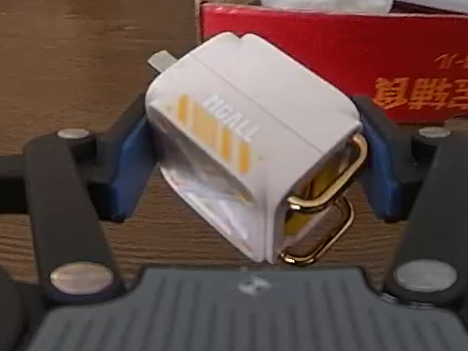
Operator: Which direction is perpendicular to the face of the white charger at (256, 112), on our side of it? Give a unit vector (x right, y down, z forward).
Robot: x=-0.04, y=-0.44, z=-0.90
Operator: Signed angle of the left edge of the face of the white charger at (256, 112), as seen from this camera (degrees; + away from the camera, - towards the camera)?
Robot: 1
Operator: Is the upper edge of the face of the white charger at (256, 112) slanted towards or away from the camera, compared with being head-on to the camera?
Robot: Away.
